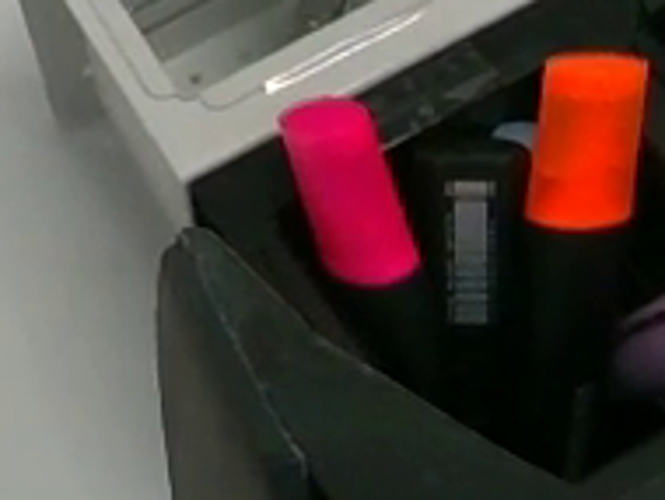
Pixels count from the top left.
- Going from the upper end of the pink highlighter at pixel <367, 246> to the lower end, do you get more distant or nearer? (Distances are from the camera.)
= more distant
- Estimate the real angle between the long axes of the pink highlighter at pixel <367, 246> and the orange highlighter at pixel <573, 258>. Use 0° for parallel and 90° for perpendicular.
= 23 degrees
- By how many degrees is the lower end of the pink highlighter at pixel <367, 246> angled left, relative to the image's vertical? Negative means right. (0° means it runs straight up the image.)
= -20
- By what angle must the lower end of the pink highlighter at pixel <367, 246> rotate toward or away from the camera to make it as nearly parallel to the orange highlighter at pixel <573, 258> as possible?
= turn it 1 degree toward the camera
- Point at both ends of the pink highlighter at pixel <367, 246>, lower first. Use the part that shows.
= <422, 399> and <315, 99>
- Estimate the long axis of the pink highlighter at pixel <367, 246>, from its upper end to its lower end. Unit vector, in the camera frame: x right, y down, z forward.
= x=0.30, y=0.86, z=0.41
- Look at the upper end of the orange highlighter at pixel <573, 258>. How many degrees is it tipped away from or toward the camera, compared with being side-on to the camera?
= 23 degrees toward
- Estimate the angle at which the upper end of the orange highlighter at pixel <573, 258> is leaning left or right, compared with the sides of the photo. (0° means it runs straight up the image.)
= 9 degrees right
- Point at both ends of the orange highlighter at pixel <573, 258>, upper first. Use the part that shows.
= <604, 52> and <541, 469>
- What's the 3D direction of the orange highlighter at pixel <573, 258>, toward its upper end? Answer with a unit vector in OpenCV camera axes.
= x=0.10, y=-0.91, z=-0.40
